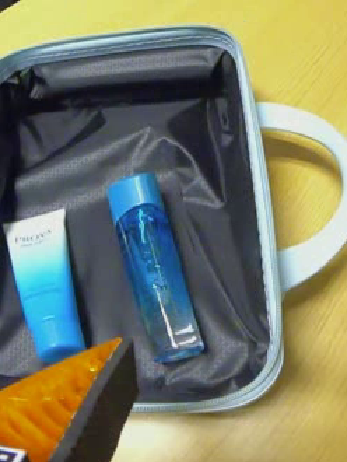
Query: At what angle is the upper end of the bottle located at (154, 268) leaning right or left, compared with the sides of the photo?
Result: left by 17°
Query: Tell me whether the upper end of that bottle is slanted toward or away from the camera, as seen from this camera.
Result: away
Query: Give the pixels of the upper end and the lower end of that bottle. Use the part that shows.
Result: (127, 175) and (185, 361)
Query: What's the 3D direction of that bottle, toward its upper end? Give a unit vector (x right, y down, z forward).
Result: x=-0.25, y=-0.87, z=0.42
